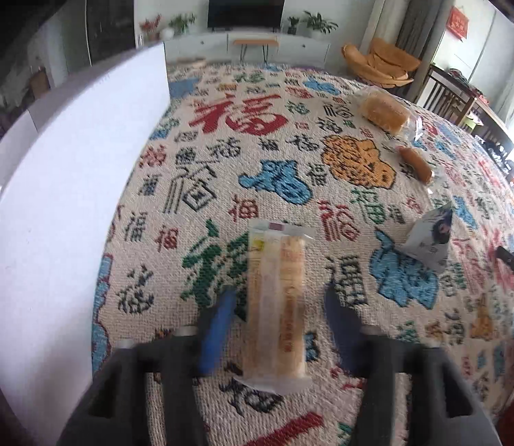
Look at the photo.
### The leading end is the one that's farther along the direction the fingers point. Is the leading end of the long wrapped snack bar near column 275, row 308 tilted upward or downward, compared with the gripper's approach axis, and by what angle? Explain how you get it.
Ends: upper column 278, row 220; lower column 273, row 395
Axis, lower to upper (right, down, forward): [0.07, -0.86, 0.51]
Fingers: [0.08, -0.21, 0.98]
Result: 47° up

